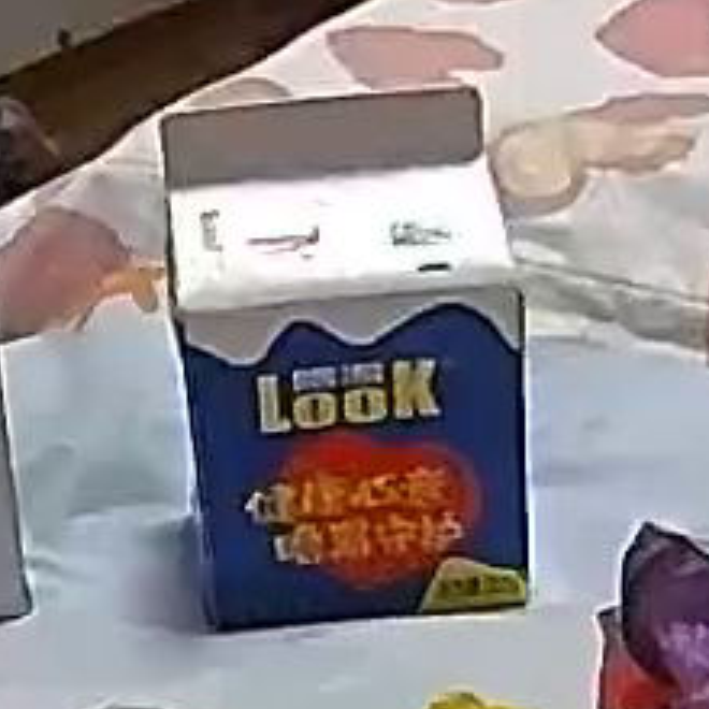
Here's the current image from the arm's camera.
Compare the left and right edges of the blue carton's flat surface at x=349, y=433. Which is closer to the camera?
the left edge
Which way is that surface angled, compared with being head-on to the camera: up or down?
down
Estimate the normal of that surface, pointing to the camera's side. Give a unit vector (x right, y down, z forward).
x=0.14, y=0.29, z=-0.94
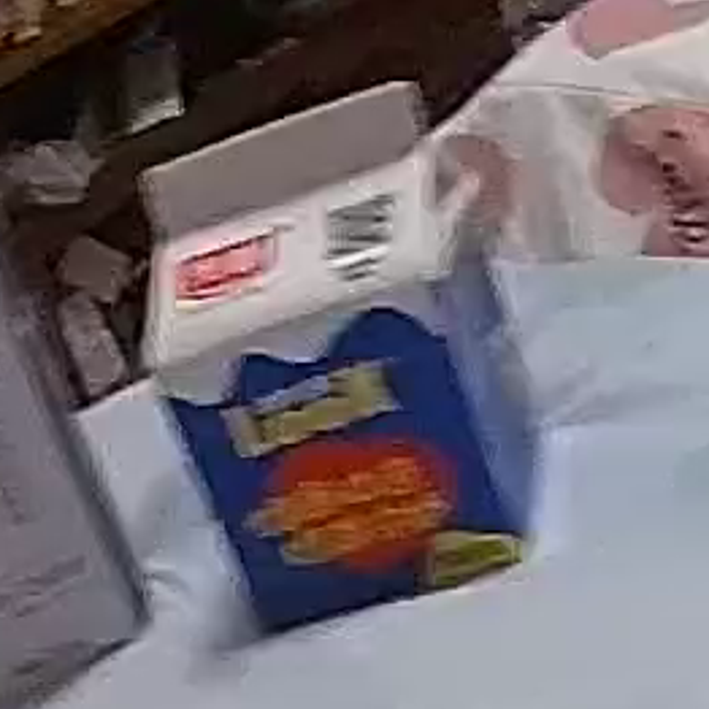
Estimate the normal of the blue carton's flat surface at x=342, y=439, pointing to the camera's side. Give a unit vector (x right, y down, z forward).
x=-0.12, y=0.40, z=-0.91
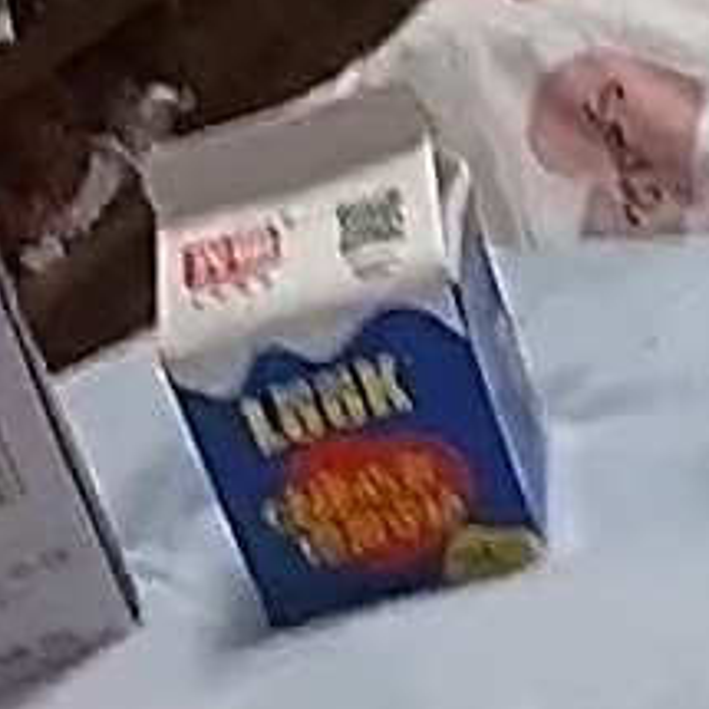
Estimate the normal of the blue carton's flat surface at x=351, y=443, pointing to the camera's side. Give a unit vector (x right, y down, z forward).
x=-0.04, y=0.41, z=-0.91
